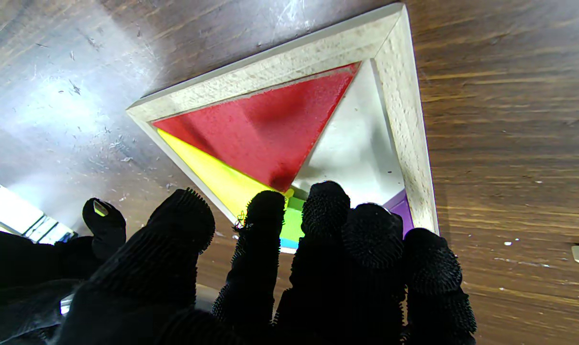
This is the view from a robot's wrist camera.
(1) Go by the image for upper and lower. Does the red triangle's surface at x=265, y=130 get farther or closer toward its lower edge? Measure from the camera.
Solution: Farther.
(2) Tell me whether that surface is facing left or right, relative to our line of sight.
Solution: Left.
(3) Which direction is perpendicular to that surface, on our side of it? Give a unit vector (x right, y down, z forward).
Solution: [-0.36, 0.72, -0.60]
